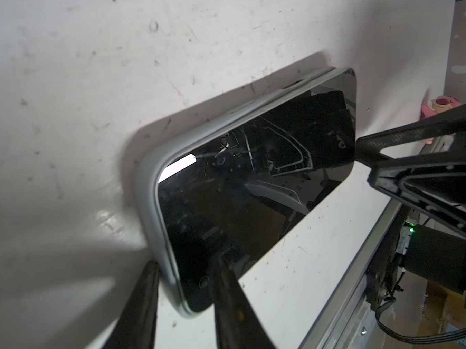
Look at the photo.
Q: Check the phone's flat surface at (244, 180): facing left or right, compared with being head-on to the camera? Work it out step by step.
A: Normal (right, down, forward): [0.68, 0.27, -0.68]
Result: right
